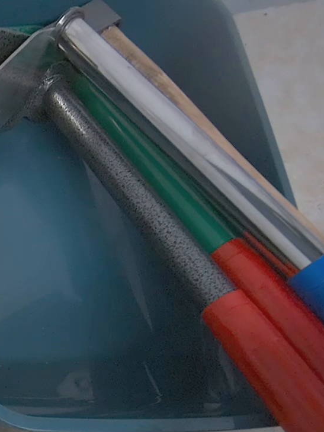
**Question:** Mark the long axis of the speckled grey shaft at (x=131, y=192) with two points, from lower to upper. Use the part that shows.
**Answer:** (x=218, y=299) and (x=46, y=88)

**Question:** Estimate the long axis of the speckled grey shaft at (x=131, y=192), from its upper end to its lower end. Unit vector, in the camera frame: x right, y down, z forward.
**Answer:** [0.60, 0.74, -0.31]

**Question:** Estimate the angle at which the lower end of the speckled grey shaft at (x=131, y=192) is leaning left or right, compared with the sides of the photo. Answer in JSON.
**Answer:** {"direction": "right", "degrees": 39}

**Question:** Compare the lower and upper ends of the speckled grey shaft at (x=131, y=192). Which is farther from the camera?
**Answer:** The upper end

